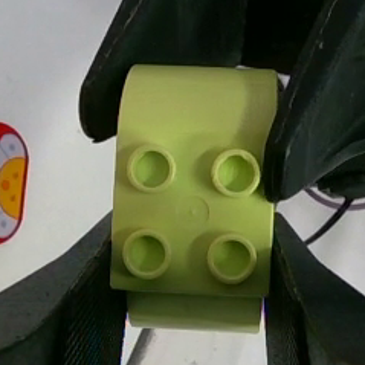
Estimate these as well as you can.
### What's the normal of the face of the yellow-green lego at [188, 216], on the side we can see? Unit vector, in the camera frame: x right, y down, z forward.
x=-0.08, y=0.01, z=-1.00

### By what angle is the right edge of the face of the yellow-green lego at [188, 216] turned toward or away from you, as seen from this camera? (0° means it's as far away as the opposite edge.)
4° toward me

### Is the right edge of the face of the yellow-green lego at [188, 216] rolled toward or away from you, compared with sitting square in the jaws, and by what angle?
1° toward me

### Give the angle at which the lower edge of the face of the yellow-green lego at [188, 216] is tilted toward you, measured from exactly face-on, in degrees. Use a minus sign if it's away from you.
-4

